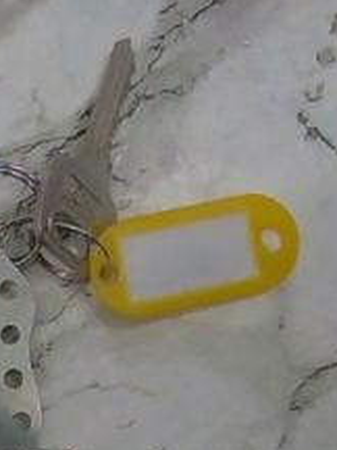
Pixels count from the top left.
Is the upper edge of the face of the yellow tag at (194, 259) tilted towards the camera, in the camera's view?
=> Nope.
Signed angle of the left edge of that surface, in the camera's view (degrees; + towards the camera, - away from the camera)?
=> 23
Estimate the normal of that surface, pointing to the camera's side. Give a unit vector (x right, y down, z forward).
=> [0.36, -0.23, -0.91]
